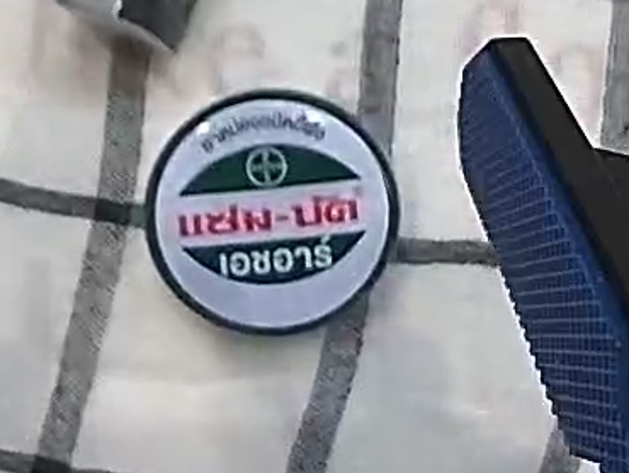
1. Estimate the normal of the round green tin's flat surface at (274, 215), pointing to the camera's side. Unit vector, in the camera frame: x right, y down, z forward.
(0.00, 0.05, -1.00)
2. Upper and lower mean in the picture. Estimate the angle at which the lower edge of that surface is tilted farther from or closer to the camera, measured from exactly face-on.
2° farther
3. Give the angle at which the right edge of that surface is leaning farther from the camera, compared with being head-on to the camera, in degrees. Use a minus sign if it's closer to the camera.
-2
